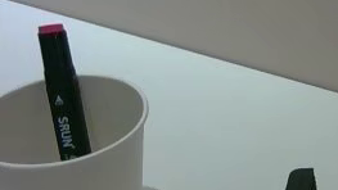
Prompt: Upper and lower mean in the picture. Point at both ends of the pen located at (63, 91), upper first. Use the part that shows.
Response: (50, 24) and (76, 157)

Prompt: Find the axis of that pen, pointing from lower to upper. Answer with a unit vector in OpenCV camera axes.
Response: x=-0.19, y=-0.98, z=-0.07

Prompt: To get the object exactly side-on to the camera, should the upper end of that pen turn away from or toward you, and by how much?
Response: turn it away from me by 2 degrees

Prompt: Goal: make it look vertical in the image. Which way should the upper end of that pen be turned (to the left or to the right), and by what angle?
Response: turn it right by 11 degrees

